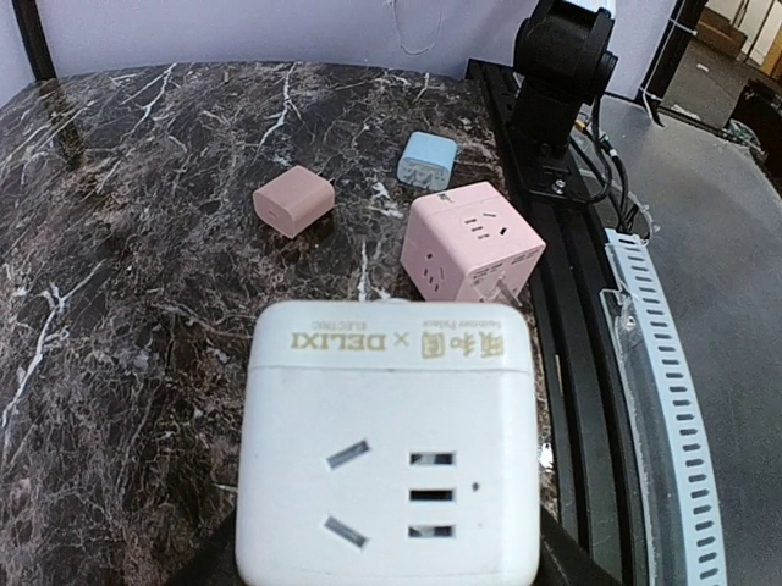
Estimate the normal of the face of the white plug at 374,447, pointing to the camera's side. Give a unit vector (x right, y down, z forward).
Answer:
(-0.02, -0.41, -0.91)
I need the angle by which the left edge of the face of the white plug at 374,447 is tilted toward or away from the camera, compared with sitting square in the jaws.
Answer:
1 degree away
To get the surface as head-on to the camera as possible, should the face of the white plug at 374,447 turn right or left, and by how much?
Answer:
turn it 3 degrees right
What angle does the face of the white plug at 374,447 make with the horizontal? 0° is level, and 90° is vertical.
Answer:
14 degrees
